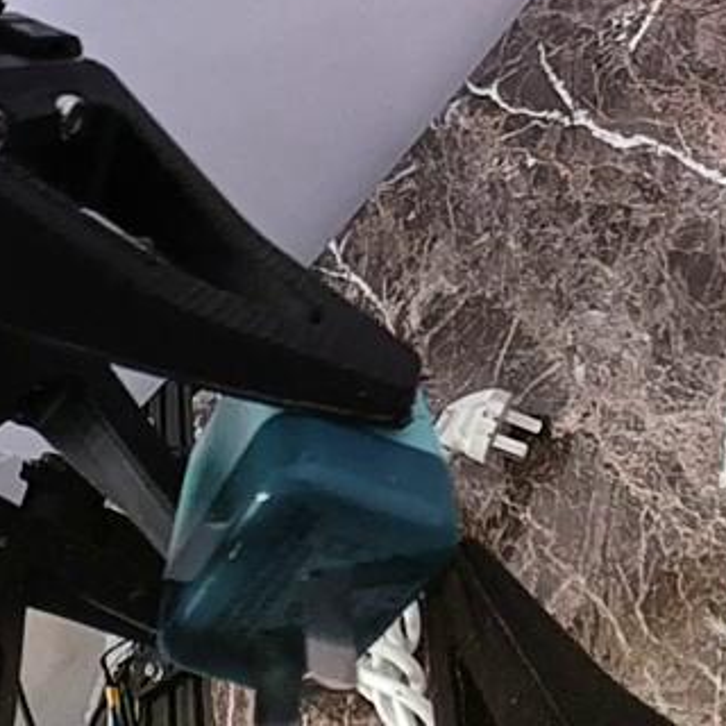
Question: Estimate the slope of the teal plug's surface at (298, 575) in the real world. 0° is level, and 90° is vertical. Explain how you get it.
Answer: Normal (right, down, forward): [0.12, 0.47, -0.87]
Up: [-0.73, -0.39, -0.56]
Result: 78°

